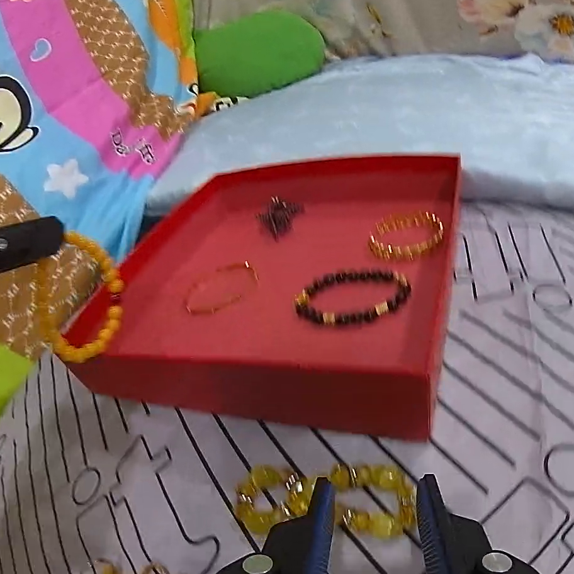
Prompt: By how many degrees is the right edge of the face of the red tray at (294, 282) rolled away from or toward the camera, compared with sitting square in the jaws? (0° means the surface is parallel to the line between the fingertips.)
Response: 8 degrees toward.

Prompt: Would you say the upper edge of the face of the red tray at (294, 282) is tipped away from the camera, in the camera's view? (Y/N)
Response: Y

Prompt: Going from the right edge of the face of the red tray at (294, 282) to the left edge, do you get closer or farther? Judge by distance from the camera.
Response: Farther.

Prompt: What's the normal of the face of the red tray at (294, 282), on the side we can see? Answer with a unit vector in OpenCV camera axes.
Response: (-0.29, -0.76, -0.58)

